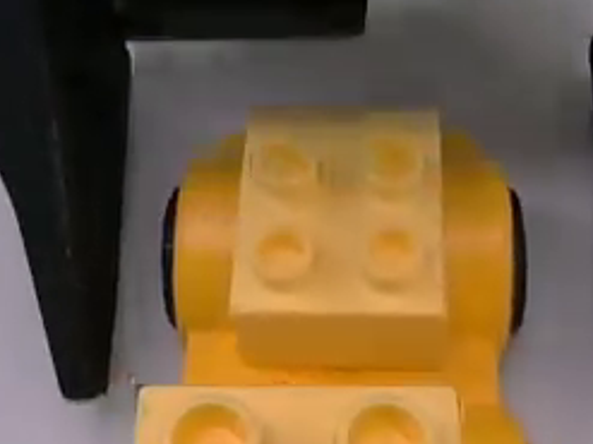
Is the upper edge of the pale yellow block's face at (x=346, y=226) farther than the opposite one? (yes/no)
yes
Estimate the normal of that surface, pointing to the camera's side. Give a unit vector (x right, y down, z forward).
(-0.03, -0.55, -0.83)
